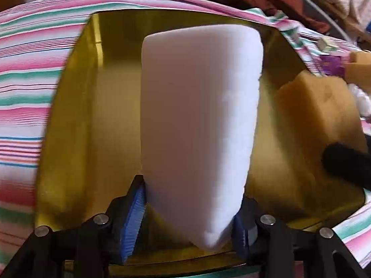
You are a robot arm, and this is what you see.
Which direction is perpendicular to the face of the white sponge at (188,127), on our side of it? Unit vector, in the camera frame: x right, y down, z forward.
(-0.78, 0.15, -0.60)
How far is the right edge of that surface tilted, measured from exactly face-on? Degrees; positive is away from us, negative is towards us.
-51
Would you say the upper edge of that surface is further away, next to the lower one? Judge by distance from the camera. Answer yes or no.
No
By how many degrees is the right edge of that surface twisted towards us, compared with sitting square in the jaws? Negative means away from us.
53
